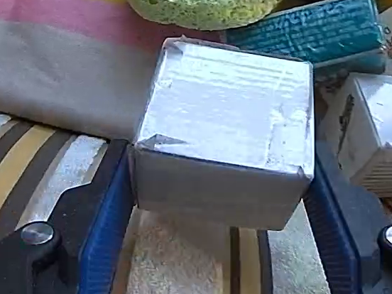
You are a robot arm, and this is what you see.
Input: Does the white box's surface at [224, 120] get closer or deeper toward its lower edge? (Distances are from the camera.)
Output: Closer
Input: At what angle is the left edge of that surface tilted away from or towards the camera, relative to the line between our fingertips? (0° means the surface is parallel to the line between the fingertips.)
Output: 4 deg towards
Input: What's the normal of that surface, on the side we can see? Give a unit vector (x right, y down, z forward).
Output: (0.04, -0.48, -0.87)
